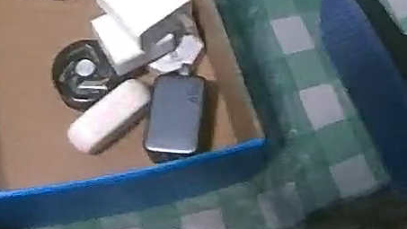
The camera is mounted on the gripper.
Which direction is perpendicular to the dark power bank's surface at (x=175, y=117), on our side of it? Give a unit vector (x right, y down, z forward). [-0.06, -0.33, -0.94]
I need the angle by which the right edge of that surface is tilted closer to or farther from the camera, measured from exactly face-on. 6 deg closer.
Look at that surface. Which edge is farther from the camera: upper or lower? Upper.
